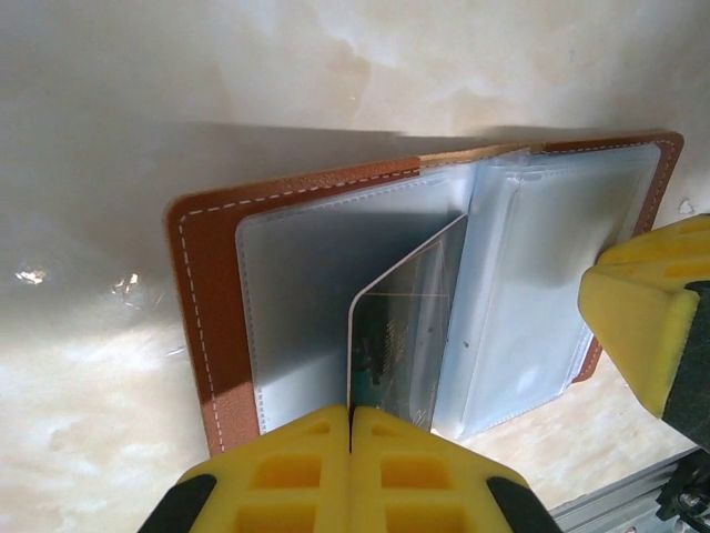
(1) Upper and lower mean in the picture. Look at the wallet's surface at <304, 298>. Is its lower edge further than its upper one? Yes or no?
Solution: Yes
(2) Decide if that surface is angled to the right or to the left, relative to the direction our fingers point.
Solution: To the right
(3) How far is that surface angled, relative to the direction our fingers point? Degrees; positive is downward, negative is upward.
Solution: 2
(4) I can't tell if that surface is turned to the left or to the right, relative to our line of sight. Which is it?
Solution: To the right
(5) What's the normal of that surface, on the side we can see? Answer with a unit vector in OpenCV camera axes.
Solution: [0.38, 0.43, -0.82]
